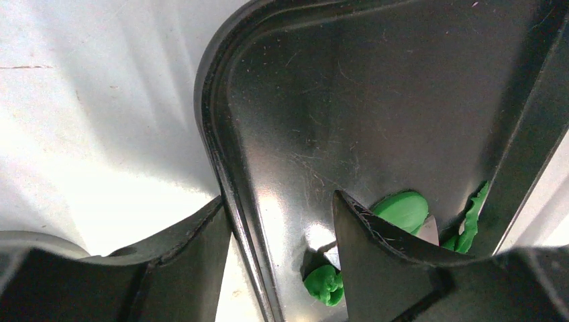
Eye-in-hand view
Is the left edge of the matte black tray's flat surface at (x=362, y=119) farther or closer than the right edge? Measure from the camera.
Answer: closer
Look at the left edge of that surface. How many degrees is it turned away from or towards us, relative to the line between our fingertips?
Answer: towards by 24°
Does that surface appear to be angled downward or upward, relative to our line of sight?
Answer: down
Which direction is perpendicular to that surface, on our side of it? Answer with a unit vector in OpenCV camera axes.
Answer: [0.40, 0.51, -0.76]
